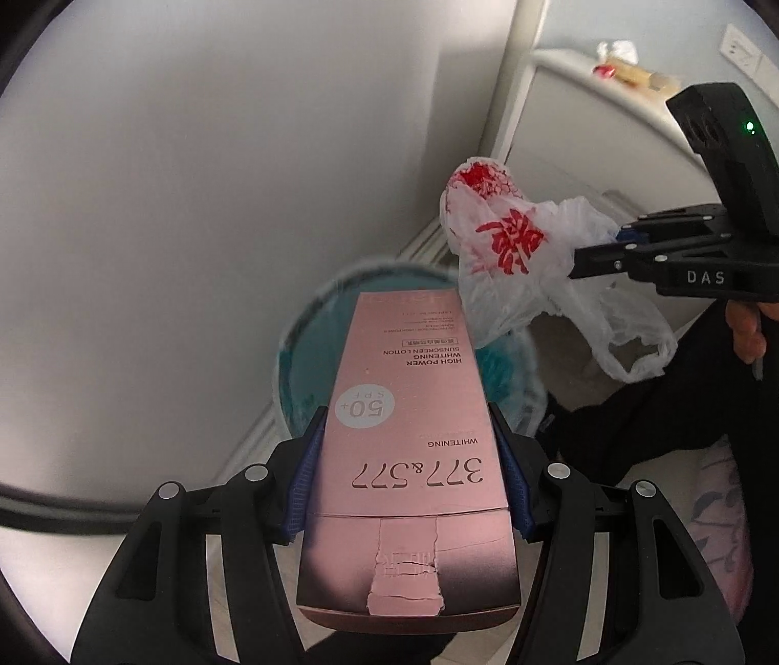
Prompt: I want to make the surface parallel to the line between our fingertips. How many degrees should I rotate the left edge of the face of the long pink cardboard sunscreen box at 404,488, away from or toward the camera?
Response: turn it 5 deg toward the camera

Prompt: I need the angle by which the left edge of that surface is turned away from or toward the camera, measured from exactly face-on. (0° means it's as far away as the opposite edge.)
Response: 4 deg away

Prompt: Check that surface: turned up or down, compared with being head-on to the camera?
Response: up

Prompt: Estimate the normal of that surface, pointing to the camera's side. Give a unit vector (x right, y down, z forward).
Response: (-0.10, -0.82, -0.57)

